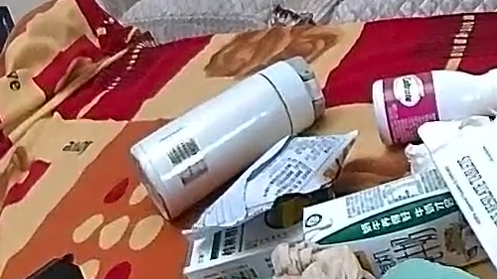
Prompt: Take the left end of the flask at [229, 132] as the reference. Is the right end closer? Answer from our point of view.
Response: No.

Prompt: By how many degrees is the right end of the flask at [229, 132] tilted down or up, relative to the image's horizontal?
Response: Up by 34 degrees.

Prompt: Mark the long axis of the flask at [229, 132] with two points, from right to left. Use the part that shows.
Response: [315, 76] and [147, 192]

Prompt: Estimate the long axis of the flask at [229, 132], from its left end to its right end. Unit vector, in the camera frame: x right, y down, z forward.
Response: (0.81, -0.52, 0.28)

